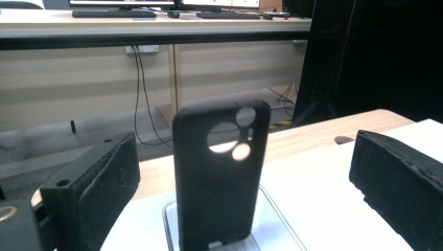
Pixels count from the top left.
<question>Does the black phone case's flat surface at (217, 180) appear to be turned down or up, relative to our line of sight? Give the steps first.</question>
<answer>Normal (right, down, forward): [0.34, 0.48, -0.81]
Result: Down.</answer>
